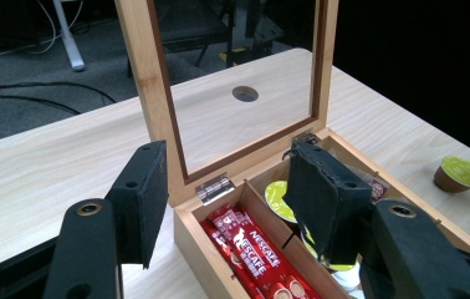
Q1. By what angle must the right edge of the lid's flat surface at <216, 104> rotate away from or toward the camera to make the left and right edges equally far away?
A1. turn it 39° toward the camera

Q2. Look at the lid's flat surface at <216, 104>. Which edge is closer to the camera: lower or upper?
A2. the upper edge

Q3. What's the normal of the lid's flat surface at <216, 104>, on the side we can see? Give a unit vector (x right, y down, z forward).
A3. x=0.65, y=0.37, z=-0.66

